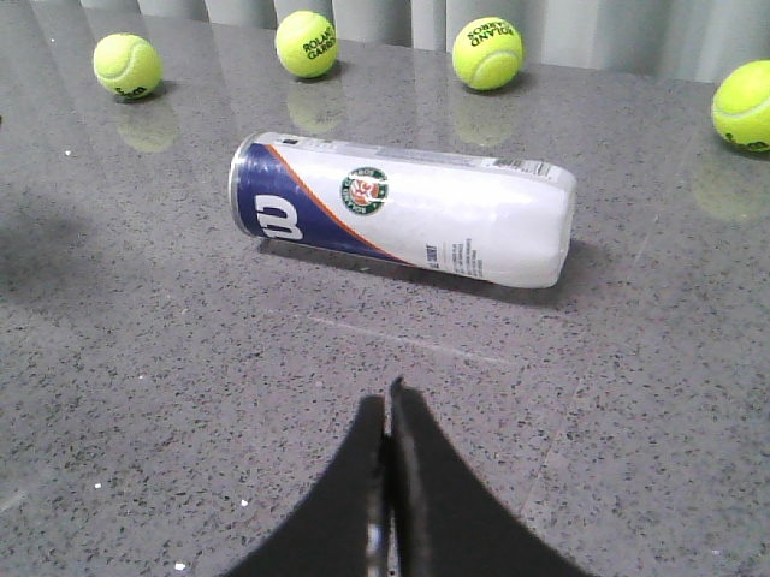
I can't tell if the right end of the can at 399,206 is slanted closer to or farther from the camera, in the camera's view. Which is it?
Closer to the camera.

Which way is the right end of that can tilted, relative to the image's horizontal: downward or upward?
Downward.

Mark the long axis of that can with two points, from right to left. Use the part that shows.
571,236 and 229,177

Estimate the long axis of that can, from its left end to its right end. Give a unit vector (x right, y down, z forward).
[0.92, 0.21, -0.33]

